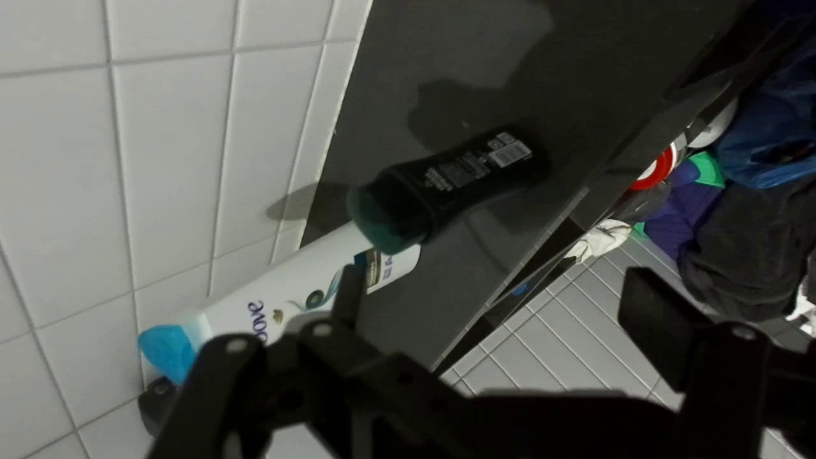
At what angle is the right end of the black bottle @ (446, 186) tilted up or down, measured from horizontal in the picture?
Up by 26°
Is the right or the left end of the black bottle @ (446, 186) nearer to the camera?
The left end
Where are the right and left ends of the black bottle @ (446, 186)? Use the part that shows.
(540, 140) and (356, 231)
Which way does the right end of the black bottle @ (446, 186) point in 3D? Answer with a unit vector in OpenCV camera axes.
(0.68, -0.37, 0.63)
